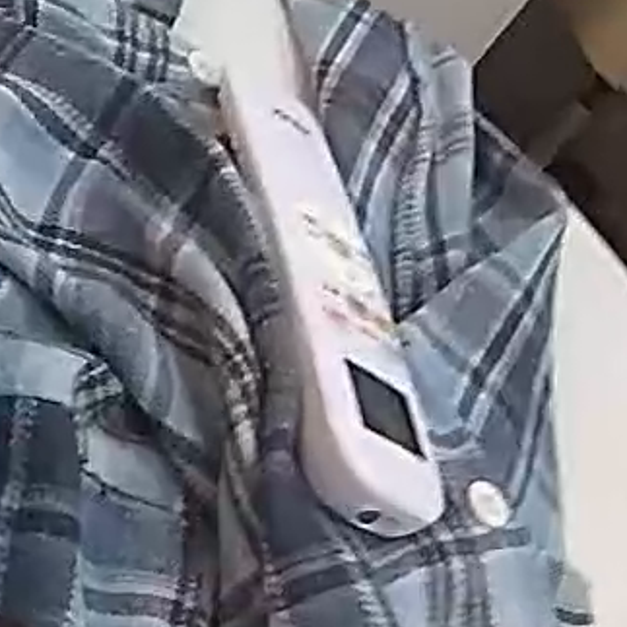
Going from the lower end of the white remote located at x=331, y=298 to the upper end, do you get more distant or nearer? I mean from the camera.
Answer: More distant
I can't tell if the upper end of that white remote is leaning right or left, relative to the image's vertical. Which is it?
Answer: Left
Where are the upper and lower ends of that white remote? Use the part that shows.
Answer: x=256, y=57 and x=386, y=542
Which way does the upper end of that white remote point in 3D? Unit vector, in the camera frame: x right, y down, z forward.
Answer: x=-0.21, y=-0.72, z=0.67
